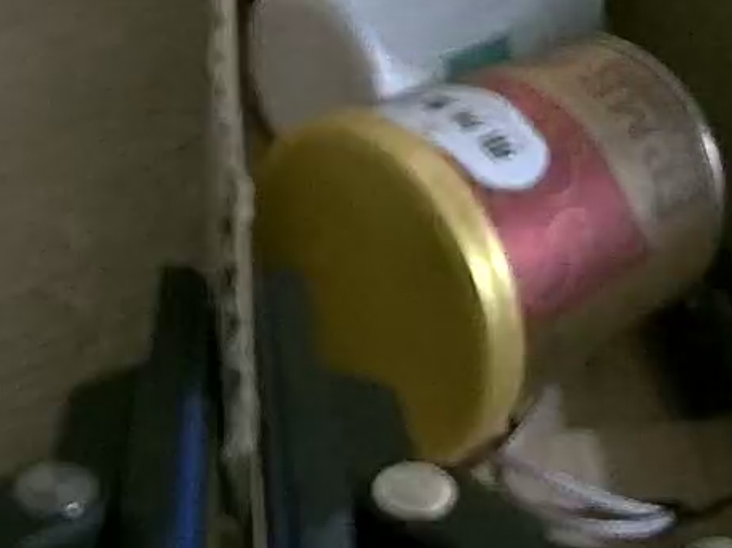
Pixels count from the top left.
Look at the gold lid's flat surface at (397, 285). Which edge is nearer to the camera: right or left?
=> the right edge
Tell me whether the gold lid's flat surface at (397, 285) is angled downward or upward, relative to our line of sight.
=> downward
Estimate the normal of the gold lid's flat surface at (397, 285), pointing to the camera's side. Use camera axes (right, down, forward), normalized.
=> (-0.67, 0.27, -0.69)
